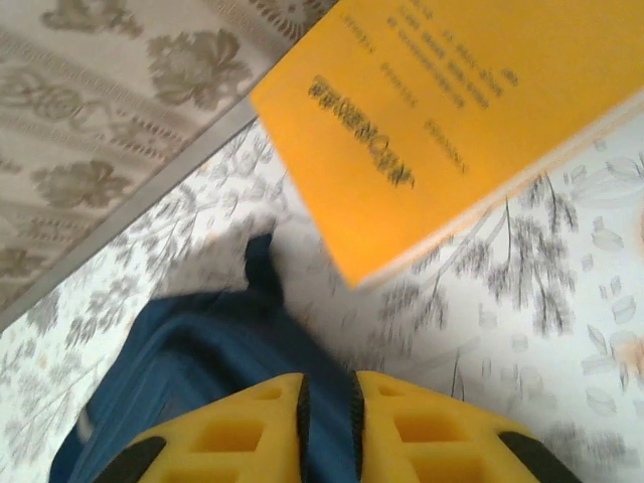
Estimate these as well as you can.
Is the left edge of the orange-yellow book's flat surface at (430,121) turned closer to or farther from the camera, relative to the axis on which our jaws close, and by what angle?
29° farther
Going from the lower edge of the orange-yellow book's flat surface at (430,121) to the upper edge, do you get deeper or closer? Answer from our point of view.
deeper
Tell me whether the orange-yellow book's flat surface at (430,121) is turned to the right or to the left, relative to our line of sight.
left
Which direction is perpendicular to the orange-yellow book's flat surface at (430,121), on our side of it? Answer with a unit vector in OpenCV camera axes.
[-0.50, -0.13, -0.86]
